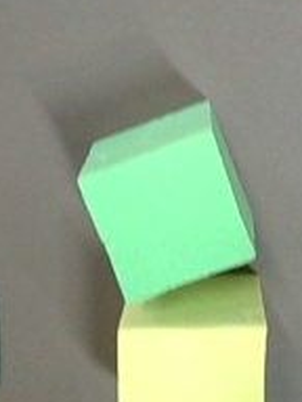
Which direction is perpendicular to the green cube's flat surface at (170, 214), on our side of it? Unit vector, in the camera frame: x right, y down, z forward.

(-0.08, 0.28, -0.96)

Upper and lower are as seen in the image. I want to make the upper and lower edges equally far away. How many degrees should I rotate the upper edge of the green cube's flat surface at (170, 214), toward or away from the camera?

turn it 17° away from the camera

